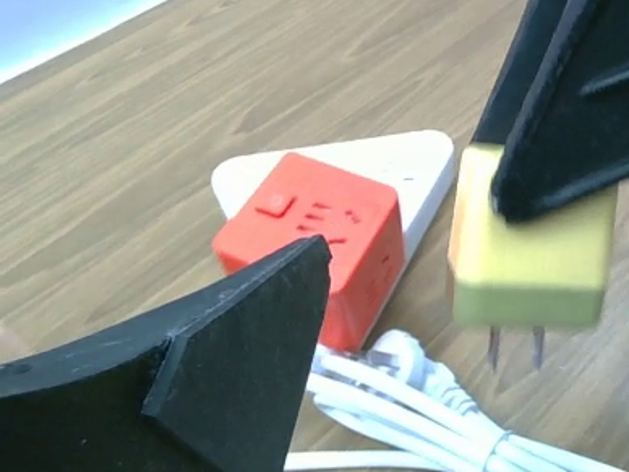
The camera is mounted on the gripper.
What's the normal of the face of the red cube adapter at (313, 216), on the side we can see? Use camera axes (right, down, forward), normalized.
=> [-0.13, -0.56, -0.82]
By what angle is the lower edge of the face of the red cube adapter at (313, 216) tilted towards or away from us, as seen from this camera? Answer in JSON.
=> {"direction": "towards", "degrees": 36}
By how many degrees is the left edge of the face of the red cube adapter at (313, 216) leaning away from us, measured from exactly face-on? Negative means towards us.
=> 9
